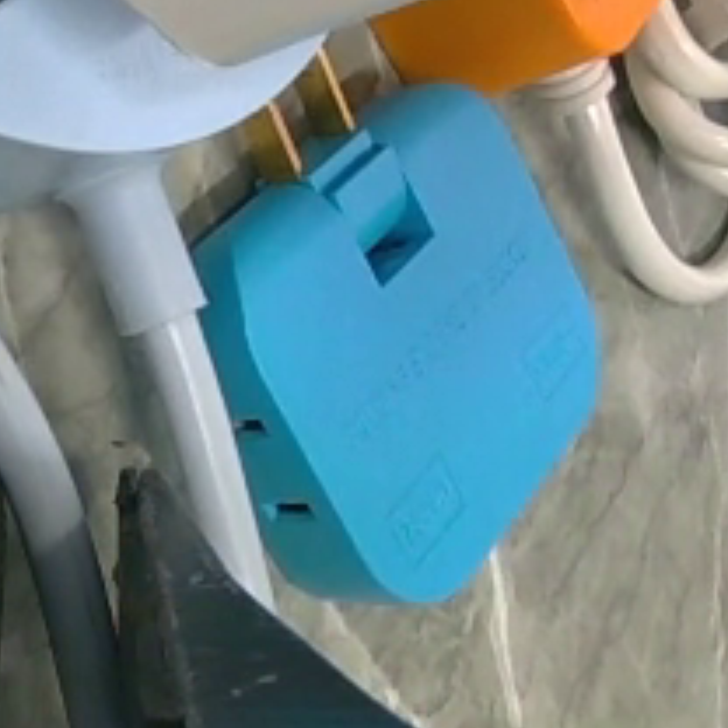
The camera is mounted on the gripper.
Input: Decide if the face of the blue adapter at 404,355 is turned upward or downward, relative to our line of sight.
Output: up
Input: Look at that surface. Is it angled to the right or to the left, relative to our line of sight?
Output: right
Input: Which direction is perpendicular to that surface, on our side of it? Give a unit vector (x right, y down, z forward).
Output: [0.73, -0.10, -0.68]
